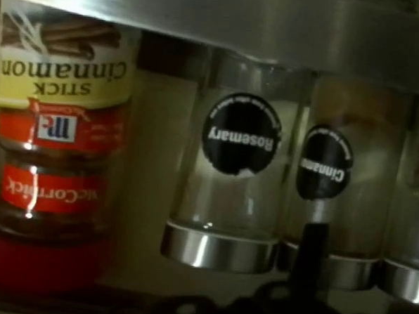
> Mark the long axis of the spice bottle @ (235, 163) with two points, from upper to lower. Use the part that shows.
(252, 56) and (217, 270)
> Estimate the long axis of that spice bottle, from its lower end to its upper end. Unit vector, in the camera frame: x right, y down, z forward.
x=0.16, y=-0.99, z=0.02
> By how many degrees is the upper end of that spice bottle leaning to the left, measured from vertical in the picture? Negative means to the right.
-9
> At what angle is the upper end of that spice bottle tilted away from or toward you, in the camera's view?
Away by 1 deg
